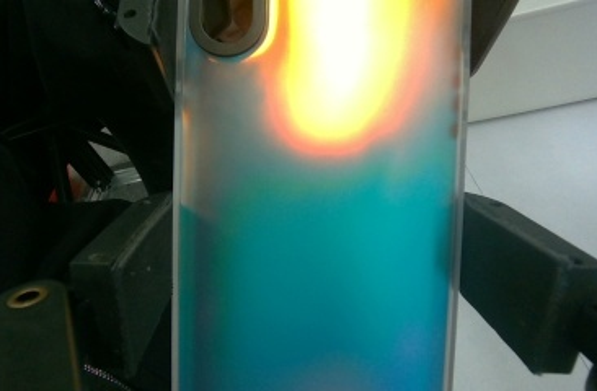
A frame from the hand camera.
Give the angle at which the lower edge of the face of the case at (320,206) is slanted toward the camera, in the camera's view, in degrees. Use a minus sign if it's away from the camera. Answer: -6
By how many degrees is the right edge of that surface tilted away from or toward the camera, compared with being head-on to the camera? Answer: 6 deg away.
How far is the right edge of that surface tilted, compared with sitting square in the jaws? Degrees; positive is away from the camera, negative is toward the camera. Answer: -1
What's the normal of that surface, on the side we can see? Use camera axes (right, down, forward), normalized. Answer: (0.04, 0.07, -1.00)
